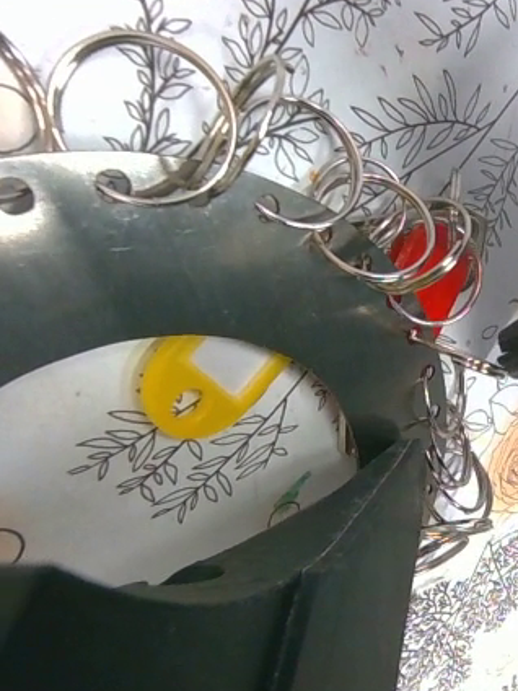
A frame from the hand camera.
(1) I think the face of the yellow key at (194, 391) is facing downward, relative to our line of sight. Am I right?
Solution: yes
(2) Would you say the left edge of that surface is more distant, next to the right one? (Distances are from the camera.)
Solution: no
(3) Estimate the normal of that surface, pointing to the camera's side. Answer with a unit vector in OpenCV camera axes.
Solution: (0.49, 0.31, -0.81)
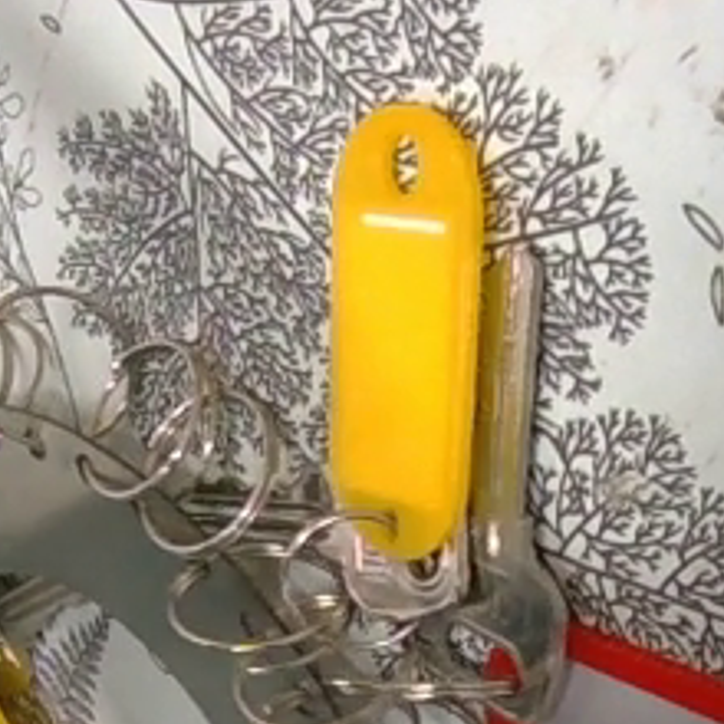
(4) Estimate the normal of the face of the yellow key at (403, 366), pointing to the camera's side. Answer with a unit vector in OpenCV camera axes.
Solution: (-0.65, 0.12, -0.75)
